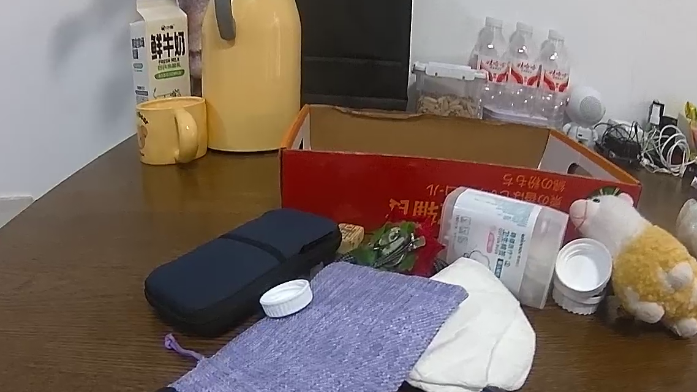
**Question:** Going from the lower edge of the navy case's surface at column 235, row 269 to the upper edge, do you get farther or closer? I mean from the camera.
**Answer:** Farther

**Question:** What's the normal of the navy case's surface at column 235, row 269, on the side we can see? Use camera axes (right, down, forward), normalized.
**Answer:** [0.01, -0.90, -0.44]

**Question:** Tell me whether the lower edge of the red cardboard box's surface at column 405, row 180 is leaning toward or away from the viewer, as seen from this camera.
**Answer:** Away

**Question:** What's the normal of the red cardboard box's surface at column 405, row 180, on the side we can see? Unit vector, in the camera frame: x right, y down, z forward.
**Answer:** [-0.01, 0.39, -0.92]

